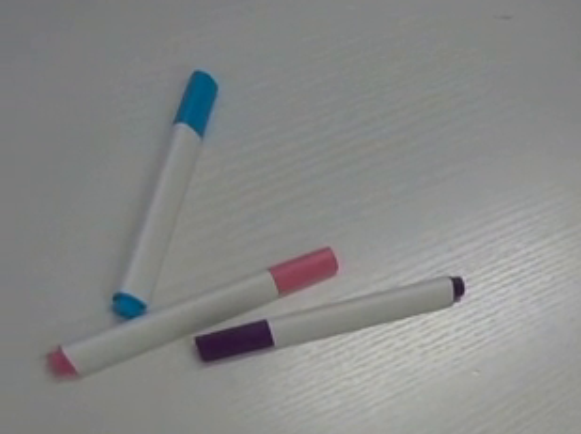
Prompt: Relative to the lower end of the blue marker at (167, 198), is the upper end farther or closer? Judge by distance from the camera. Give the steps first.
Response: Ends: upper (207, 74); lower (128, 318)
Axis, lower to upper (right, down, forward): (0.26, -0.86, 0.45)
Result: Farther.

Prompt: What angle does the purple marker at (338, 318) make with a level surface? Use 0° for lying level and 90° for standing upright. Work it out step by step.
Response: Ends: right (465, 288); left (198, 351)
Axis, left to right (right, down, forward): (0.97, -0.22, 0.14)
Up: (0.00, -0.48, -0.88)
Result: 1°.

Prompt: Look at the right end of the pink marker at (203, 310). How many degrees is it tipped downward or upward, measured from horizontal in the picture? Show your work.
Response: Ends: right (335, 257); left (51, 370)
Result: 22° up.

